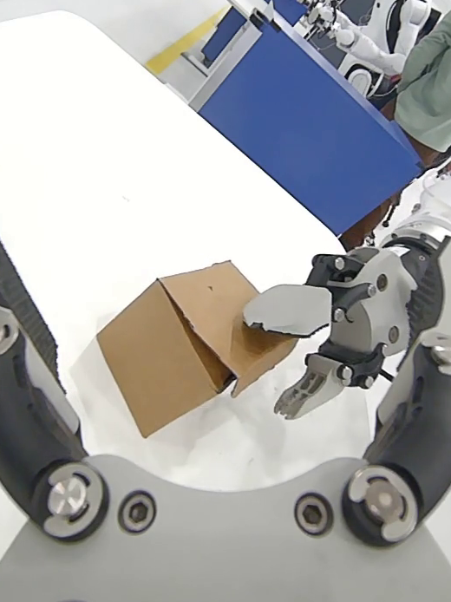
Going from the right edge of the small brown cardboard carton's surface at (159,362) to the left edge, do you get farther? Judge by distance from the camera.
Yes.
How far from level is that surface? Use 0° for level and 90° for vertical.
85 degrees.
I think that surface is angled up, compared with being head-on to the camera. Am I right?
No.
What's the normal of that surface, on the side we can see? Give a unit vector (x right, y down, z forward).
[-0.52, 0.17, -0.84]
